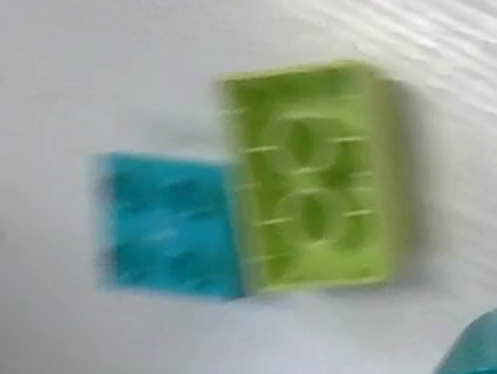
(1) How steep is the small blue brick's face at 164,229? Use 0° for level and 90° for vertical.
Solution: 1°.
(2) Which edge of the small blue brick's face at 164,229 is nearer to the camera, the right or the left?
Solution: The right edge.
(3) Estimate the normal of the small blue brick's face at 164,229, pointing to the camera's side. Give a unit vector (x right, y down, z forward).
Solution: [-0.48, 0.03, -0.88]
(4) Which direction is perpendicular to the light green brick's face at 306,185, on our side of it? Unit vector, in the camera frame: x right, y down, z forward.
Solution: [-0.40, -0.01, -0.92]
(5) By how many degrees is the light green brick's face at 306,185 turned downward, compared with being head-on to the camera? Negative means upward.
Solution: -1
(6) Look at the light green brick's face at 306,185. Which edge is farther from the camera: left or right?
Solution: The left edge.
